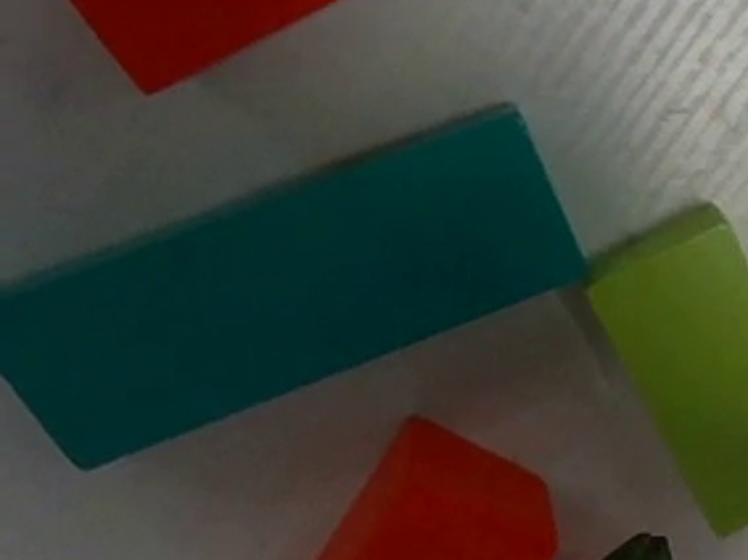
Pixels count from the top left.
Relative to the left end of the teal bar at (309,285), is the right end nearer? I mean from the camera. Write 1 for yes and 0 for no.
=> 1
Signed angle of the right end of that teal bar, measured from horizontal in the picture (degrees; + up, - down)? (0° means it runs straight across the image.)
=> 23
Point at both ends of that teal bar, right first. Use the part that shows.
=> (551,185) and (22,404)
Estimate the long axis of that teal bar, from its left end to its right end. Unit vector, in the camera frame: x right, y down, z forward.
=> x=0.89, y=-0.42, z=-0.19
